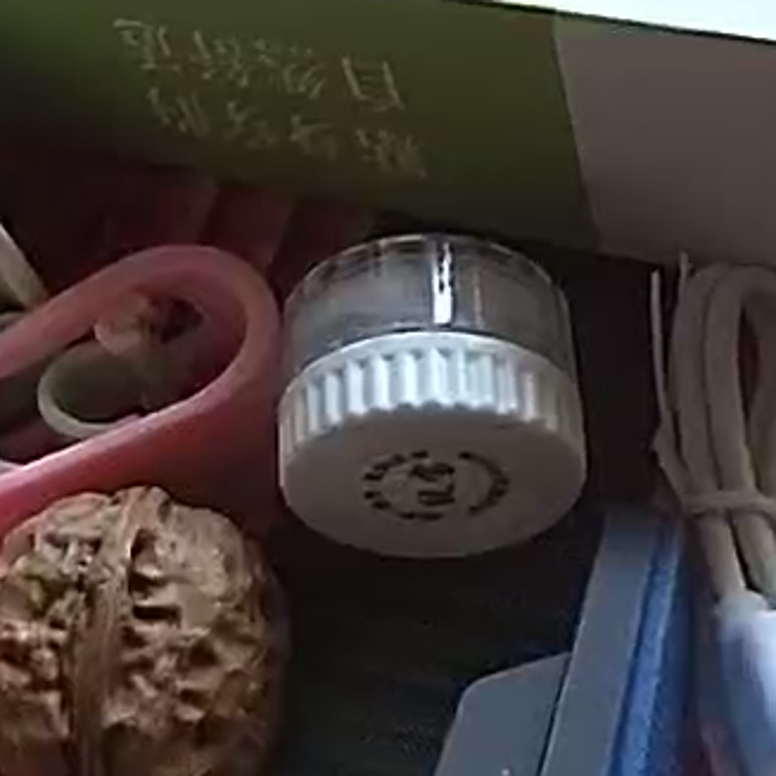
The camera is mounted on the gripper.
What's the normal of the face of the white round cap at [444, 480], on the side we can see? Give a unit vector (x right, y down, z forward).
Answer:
x=0.03, y=0.76, z=-0.65
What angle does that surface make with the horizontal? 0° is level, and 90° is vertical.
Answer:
82°
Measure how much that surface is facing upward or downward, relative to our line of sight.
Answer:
Down by 53°
